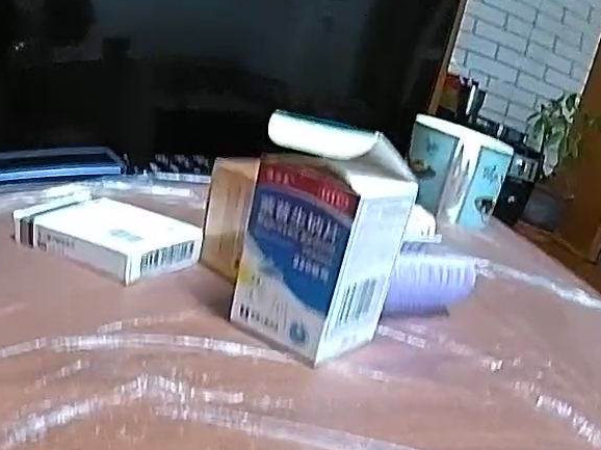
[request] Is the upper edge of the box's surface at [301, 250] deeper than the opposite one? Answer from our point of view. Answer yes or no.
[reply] no
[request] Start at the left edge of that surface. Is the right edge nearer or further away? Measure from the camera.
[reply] nearer
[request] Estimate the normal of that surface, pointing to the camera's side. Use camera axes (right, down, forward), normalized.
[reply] (-0.59, 0.10, -0.80)
